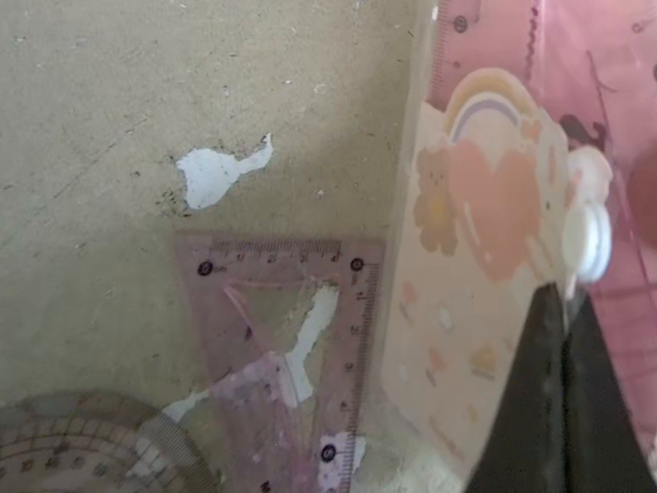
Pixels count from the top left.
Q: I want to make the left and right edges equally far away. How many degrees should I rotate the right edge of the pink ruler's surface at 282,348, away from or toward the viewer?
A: turn it 11 degrees away from the viewer
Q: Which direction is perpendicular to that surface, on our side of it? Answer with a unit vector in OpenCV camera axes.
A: [-0.13, -0.18, -0.98]
